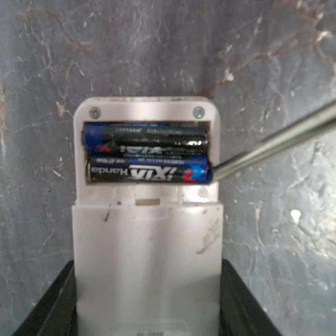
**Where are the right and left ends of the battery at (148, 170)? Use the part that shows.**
(211, 171) and (87, 169)

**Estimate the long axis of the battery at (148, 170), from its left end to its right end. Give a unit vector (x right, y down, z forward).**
x=1.00, y=0.01, z=0.07

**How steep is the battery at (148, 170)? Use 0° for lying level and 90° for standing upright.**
15 deg

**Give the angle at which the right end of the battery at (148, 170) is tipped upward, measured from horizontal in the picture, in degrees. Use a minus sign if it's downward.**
-1

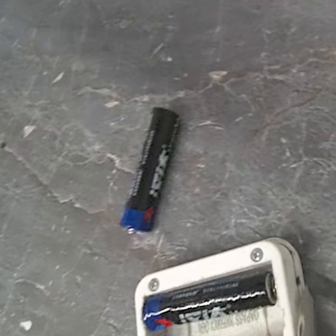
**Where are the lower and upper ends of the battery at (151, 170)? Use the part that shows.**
(134, 232) and (169, 109)

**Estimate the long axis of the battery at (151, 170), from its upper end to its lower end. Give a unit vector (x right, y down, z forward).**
x=-0.27, y=0.93, z=-0.24

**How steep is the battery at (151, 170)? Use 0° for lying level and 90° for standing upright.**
4 deg

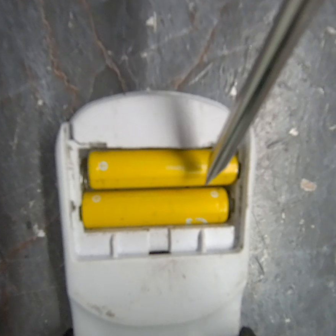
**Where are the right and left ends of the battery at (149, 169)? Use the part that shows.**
(211, 168) and (86, 170)

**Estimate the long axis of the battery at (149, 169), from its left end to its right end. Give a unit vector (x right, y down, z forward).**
x=0.99, y=-0.02, z=0.15

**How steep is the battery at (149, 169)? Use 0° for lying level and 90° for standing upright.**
1 deg

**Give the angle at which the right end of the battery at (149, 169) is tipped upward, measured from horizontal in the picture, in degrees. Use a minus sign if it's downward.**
1

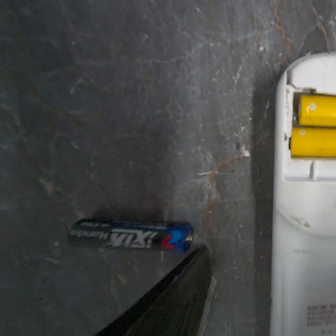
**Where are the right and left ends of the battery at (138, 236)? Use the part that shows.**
(192, 239) and (69, 233)

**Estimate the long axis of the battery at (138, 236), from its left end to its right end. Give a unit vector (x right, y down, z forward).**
x=0.90, y=0.12, z=-0.41

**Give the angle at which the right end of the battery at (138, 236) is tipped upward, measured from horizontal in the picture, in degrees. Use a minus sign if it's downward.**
-3

